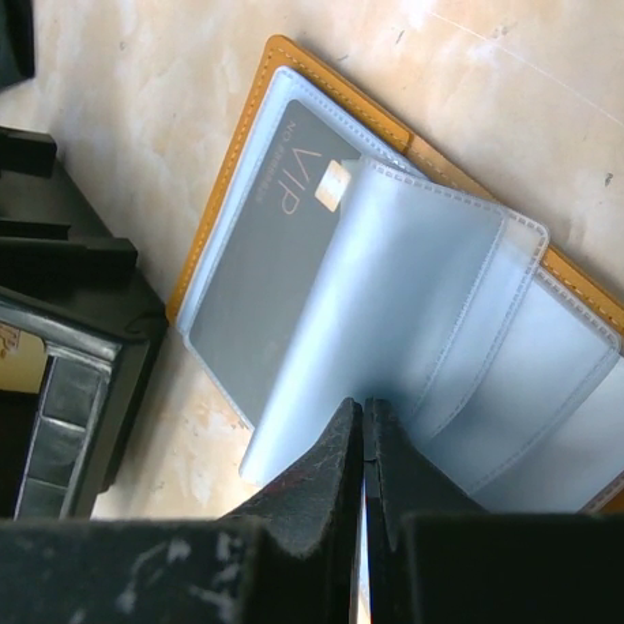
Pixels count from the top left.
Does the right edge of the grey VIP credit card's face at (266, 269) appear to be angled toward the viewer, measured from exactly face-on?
yes

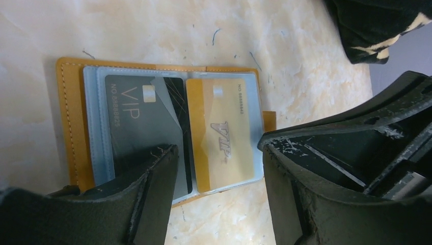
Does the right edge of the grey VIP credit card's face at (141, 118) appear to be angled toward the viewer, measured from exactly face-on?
no

